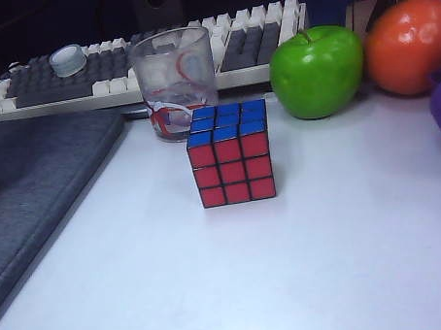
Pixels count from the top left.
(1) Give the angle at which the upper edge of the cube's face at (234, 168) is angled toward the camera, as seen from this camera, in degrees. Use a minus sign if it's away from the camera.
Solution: 31
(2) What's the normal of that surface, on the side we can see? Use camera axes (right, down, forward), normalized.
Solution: [0.02, 0.51, -0.86]
